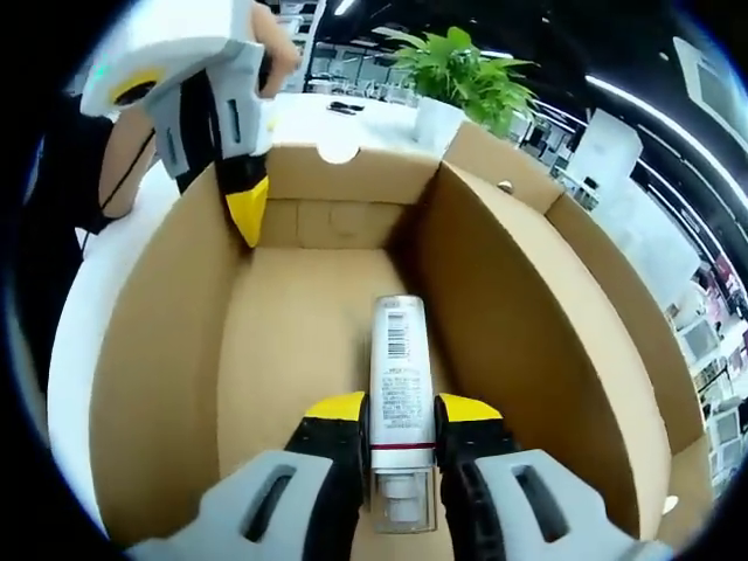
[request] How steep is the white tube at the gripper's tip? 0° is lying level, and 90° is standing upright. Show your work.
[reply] Ends: lower 400,532; upper 399,296
Axis, upper to lower (right, down, forward): (-0.05, 0.76, -0.65)
Up: (0.19, -0.67, -0.71)
Result: 3°
